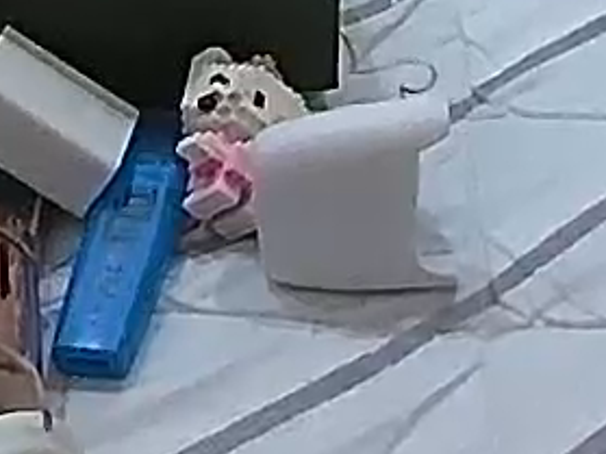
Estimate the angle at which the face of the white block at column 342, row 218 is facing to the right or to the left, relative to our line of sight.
6 degrees left

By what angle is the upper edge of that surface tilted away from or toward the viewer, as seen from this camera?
23 degrees toward

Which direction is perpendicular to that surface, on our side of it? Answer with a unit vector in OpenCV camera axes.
(-0.12, 0.39, -0.91)

